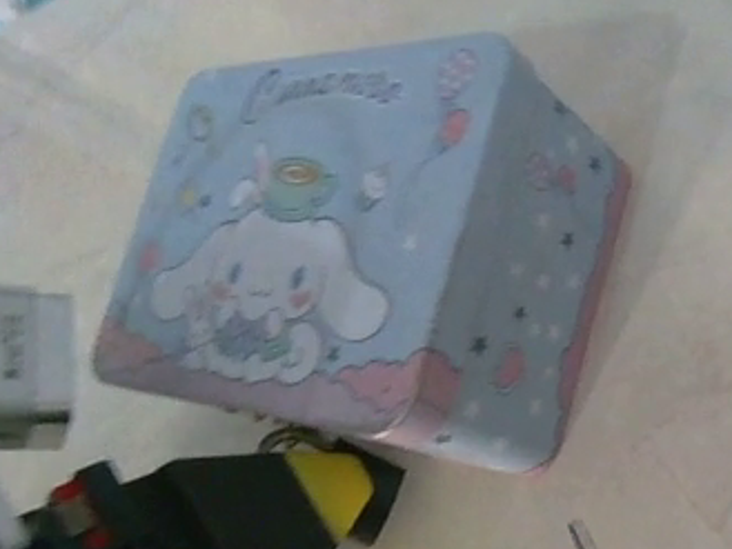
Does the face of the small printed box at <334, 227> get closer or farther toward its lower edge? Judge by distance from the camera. closer
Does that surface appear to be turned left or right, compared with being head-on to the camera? left
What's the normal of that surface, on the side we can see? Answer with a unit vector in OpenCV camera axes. (-0.70, -0.35, -0.62)
